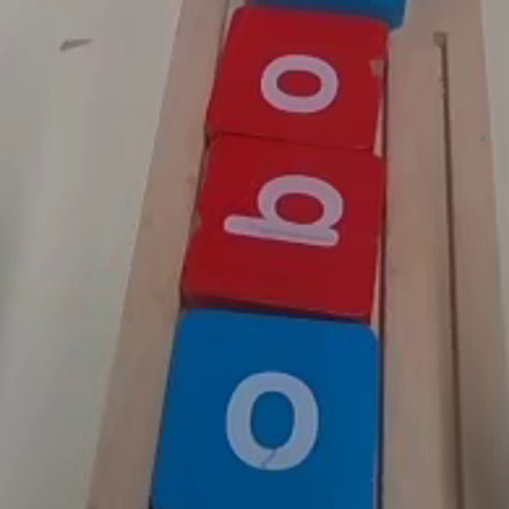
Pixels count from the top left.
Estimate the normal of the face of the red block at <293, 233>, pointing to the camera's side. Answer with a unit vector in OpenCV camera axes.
x=-0.03, y=-0.49, z=-0.87
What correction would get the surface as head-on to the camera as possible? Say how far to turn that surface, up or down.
Turn it down by 30 degrees
